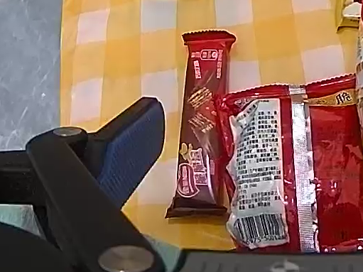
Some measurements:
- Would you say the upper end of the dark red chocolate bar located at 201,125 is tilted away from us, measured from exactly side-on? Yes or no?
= Yes.
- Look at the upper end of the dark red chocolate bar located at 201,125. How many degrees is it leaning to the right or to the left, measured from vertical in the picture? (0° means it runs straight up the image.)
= 3° right.
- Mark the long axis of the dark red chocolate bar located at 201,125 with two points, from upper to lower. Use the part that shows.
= 206,29 and 196,220
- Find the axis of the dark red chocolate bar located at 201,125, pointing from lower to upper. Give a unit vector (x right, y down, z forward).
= x=0.07, y=-0.93, z=0.35
